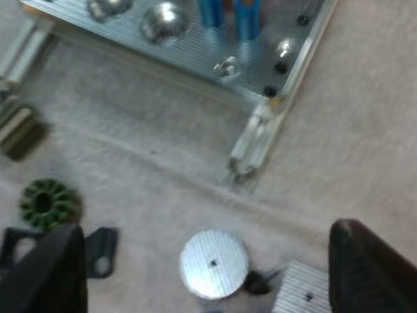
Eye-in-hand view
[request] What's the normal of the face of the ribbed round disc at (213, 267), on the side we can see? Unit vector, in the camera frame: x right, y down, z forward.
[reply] x=-0.08, y=-0.31, z=-0.95
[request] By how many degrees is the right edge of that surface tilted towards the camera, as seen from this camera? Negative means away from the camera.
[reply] 4
